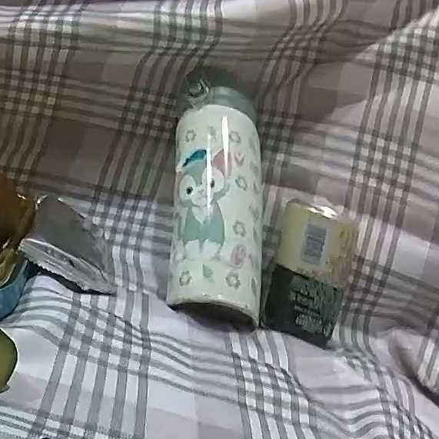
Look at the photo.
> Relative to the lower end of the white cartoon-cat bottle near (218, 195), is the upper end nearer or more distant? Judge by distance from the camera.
more distant
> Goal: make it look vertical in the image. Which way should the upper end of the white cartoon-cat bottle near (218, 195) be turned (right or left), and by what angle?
turn it right by 2 degrees
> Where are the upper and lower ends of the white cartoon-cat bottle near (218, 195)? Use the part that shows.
(207, 70) and (216, 322)
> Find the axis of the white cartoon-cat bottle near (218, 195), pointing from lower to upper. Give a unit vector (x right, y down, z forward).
(0.03, -0.88, 0.47)
